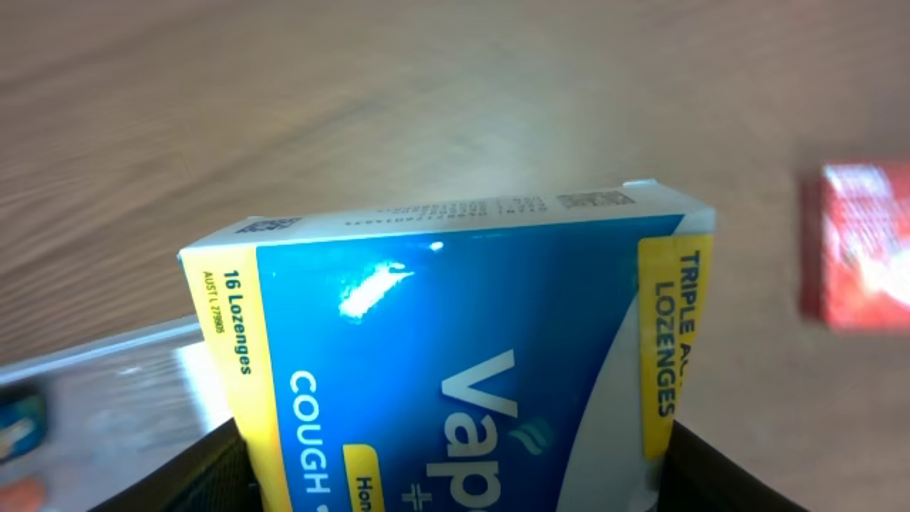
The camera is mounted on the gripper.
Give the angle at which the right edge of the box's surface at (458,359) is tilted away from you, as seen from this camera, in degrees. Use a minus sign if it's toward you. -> -3
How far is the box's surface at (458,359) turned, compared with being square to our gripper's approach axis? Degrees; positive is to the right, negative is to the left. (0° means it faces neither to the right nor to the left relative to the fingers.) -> -3
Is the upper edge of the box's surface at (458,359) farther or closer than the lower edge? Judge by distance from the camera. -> Closer
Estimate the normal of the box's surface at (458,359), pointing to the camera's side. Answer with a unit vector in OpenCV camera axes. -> x=-0.05, y=0.25, z=-0.97
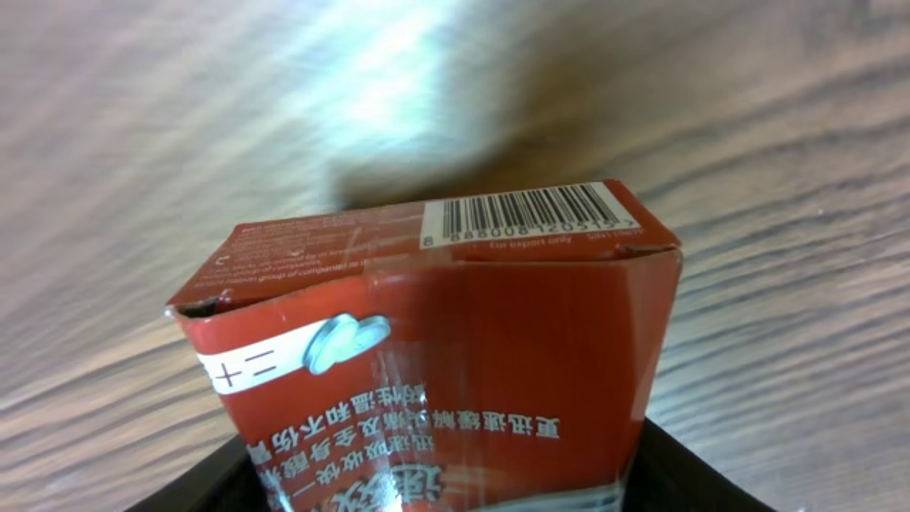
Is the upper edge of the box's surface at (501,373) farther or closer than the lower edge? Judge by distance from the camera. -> Closer
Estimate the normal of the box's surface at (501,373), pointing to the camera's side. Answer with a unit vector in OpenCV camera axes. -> x=-0.14, y=0.39, z=-0.91
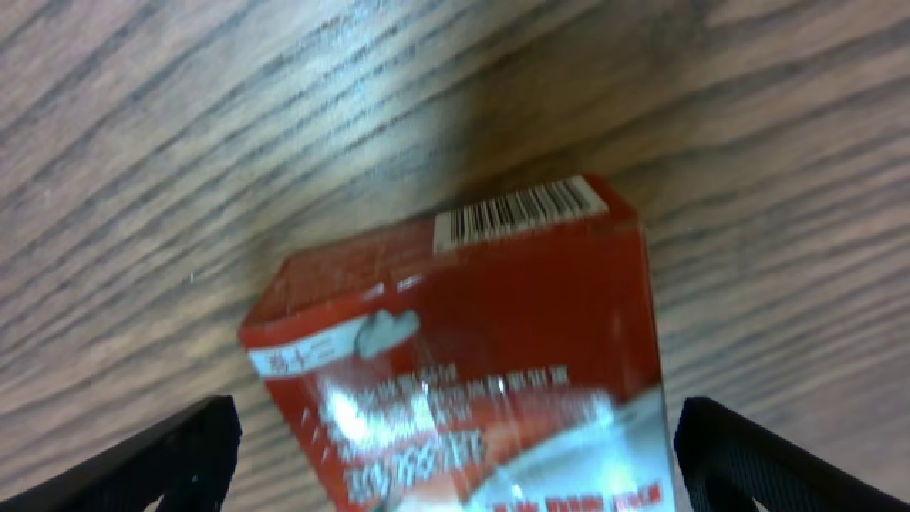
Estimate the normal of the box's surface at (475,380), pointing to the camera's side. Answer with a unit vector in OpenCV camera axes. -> x=0.00, y=0.37, z=-0.93
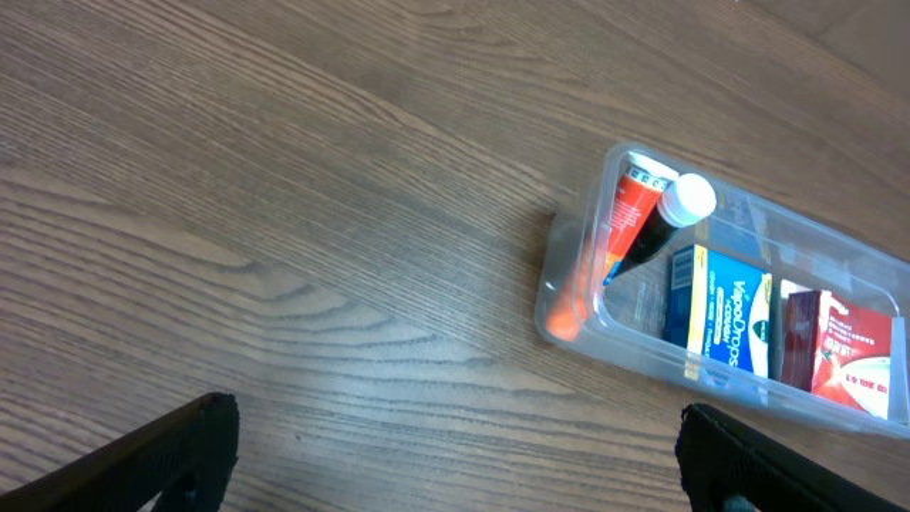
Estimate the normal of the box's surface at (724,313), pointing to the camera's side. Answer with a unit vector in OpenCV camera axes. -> x=0.26, y=-0.29, z=-0.92
